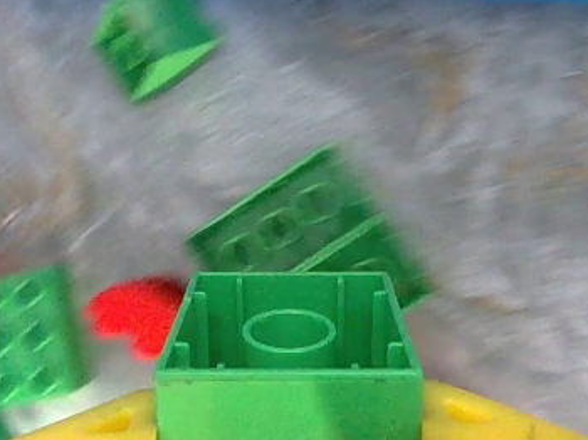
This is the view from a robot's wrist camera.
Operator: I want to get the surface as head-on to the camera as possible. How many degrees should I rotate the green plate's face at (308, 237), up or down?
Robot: 0°
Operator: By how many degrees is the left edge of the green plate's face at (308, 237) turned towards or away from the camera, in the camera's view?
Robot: Away by 7°
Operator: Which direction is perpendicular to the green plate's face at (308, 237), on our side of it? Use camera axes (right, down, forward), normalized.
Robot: (-0.14, -0.03, -0.99)
